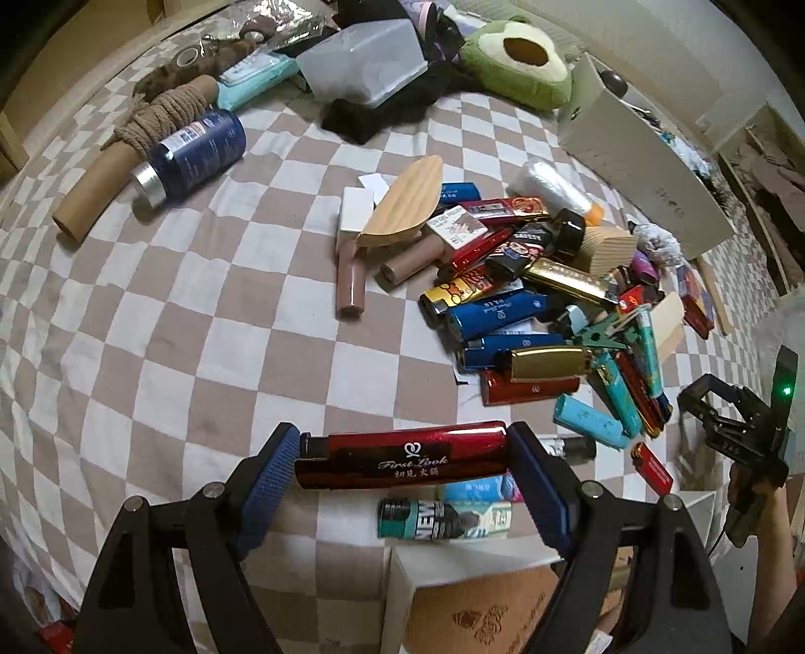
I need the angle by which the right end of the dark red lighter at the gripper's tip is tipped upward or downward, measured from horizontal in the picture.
5 deg up.

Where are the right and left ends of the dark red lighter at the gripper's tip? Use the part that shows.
(508, 446) and (294, 463)

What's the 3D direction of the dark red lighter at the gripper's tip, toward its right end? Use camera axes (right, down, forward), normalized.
[1.00, -0.09, 0.01]

